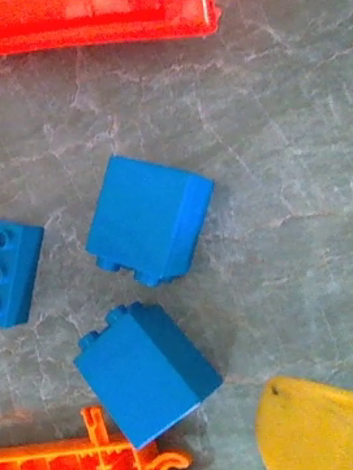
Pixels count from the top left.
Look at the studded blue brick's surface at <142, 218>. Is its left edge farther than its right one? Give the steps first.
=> Normal (right, down, forward): [-0.30, -0.01, -0.95]
Result: yes
